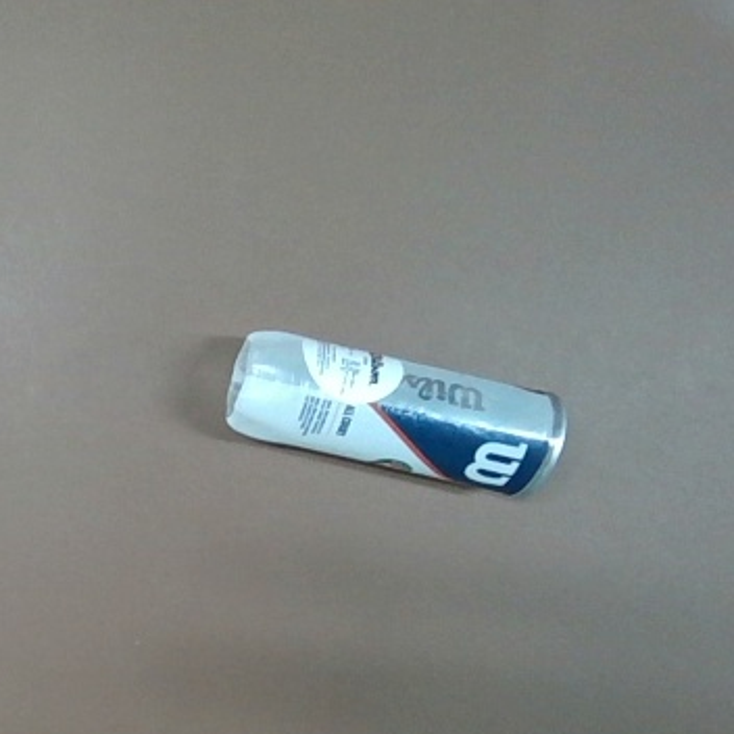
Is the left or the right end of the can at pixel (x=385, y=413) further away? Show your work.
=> Ends: right (x=558, y=455); left (x=231, y=376)
Axis, left to right (right, down, forward): [0.93, 0.26, 0.25]
Result: Right.
